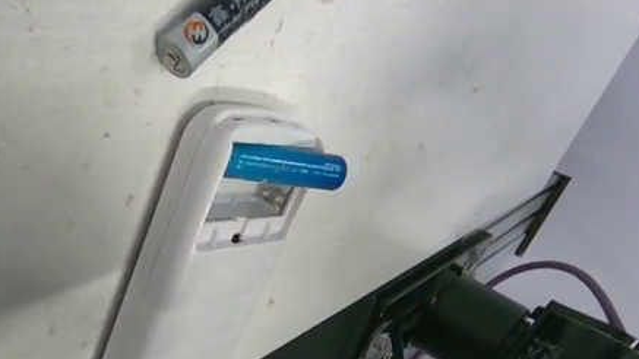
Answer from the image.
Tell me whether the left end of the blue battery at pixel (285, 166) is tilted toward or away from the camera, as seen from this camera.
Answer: toward the camera
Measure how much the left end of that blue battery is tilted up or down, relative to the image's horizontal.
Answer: 7 degrees up
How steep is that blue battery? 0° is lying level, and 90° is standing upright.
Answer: 17 degrees
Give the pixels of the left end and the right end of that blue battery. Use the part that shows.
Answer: (227, 158) and (345, 174)
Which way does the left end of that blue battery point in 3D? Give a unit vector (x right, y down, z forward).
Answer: (-0.66, -0.10, -0.75)
